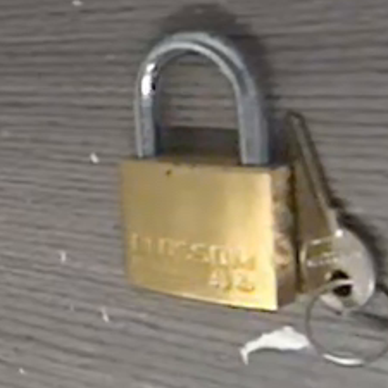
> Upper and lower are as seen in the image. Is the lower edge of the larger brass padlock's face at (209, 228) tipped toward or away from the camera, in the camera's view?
Away from the camera
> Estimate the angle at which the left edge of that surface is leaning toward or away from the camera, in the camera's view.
Away from the camera by 35 deg
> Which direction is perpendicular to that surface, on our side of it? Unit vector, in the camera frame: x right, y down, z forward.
x=-0.57, y=0.20, z=-0.80
